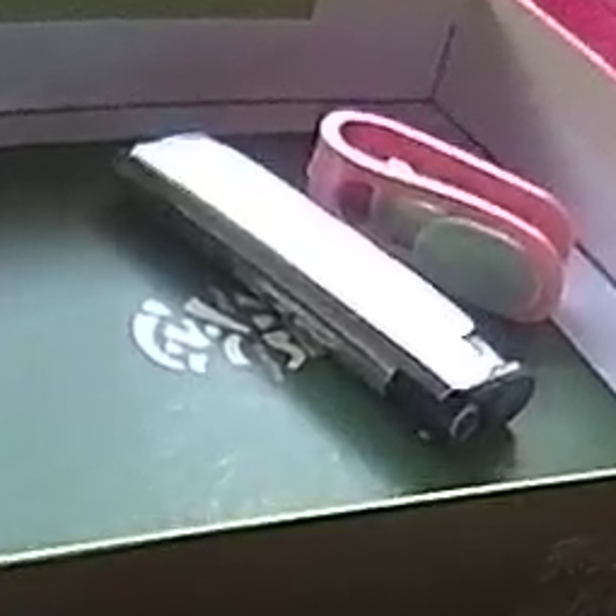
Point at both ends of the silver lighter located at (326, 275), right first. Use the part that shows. (507, 426) and (138, 133)
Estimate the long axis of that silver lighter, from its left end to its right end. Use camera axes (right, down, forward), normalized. [0.68, 0.55, -0.49]
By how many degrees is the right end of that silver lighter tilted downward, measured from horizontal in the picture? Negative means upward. 38
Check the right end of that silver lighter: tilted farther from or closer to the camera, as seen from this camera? closer
